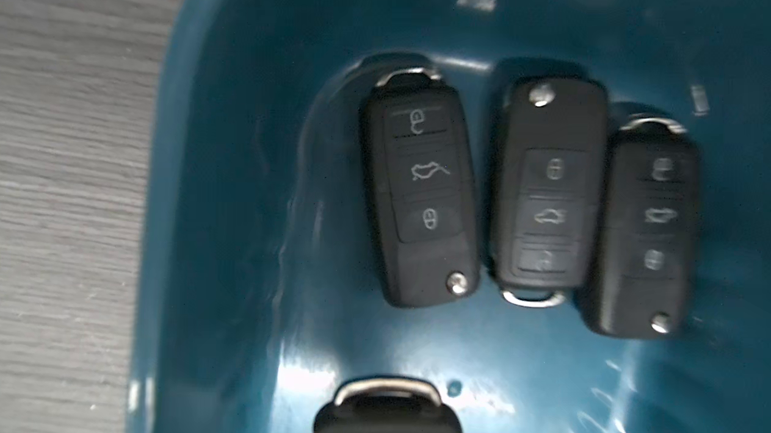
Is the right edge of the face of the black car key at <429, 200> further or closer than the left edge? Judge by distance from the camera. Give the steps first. Normal (right, down, forward): [0.09, 0.12, -0.99]
Result: further
